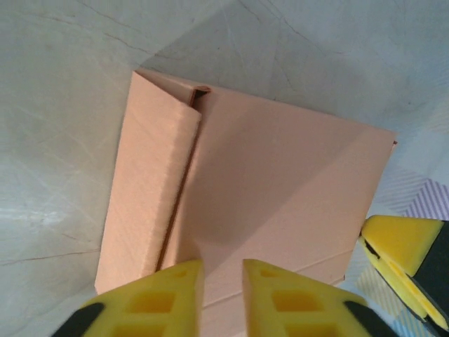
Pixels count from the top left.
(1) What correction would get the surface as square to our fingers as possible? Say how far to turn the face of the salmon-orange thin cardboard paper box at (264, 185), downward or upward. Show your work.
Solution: Normal (right, down, forward): (0.62, 0.31, -0.72)
Fingers: (-0.02, -0.44, 0.90)
Result: Turn it 2° downward
